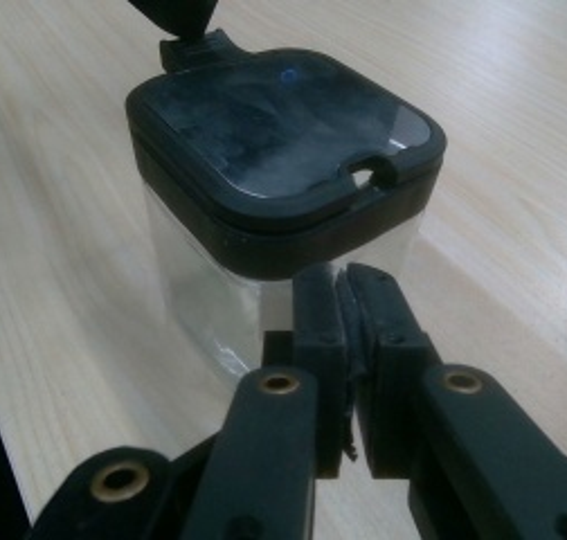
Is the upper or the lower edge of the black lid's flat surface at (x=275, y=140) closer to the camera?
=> Lower
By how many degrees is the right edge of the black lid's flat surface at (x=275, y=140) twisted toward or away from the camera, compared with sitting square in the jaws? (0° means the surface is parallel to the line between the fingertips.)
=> 3° away
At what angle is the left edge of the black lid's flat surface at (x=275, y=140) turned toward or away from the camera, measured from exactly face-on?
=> 4° toward
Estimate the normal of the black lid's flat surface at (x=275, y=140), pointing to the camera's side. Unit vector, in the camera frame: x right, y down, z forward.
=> x=0.05, y=-0.64, z=-0.77
